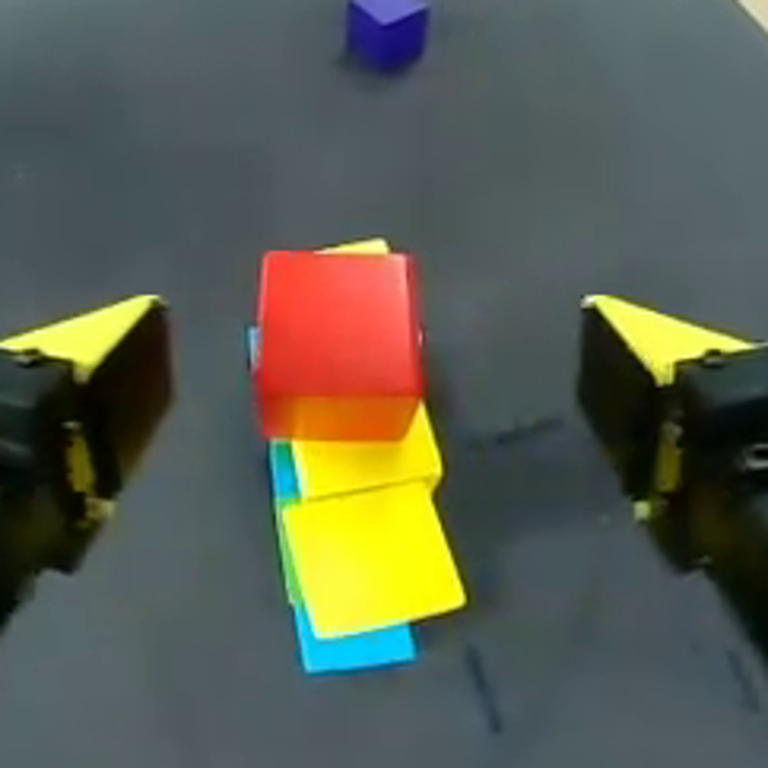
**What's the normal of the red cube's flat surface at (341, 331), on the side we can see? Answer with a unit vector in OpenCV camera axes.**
[0.06, -0.34, -0.94]

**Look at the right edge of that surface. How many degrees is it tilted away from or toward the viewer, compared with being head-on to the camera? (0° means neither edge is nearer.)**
1 deg away.

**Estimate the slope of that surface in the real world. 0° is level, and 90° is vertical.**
2 deg.

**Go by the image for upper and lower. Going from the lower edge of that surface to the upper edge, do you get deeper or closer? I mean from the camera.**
Deeper.

